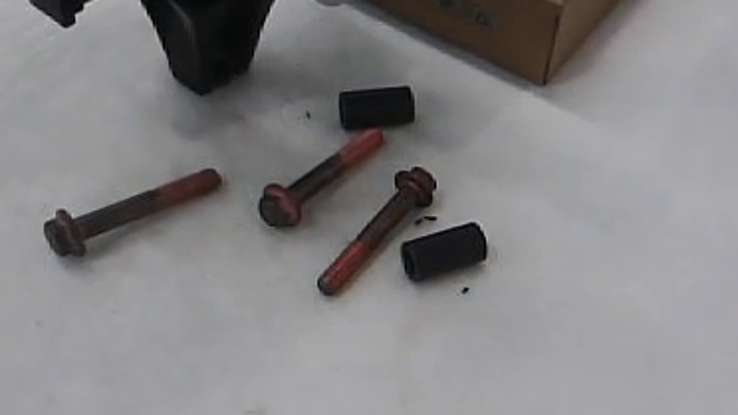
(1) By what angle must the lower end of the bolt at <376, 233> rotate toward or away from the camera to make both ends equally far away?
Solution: turn it away from the camera by 30 degrees
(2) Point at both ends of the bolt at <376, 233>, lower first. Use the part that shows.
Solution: <323, 294> and <428, 172>
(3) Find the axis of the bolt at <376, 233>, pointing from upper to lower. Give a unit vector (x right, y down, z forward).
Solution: x=-0.57, y=0.65, z=-0.50
